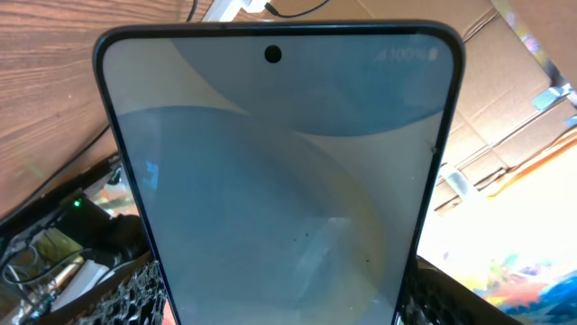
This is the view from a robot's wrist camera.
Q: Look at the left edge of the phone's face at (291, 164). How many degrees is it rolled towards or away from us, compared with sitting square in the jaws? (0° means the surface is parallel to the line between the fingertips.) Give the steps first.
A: Normal (right, down, forward): [-0.04, 0.45, -0.89]
Line between the fingertips: [1.00, 0.01, 0.00]
Result: Away from us by 2°
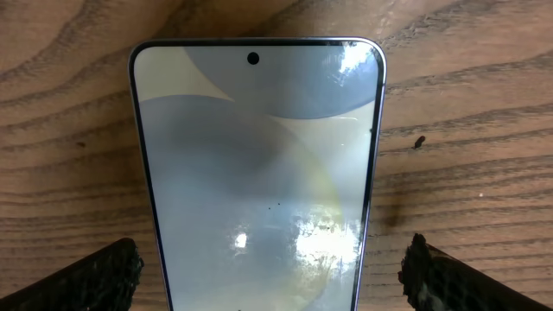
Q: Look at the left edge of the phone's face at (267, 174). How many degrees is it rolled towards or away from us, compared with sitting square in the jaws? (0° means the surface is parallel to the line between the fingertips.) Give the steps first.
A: Normal (right, down, forward): [-0.05, 0.33, -0.94]
Line between the fingertips: [1.00, 0.01, 0.00]
Result: Away from us by 3°
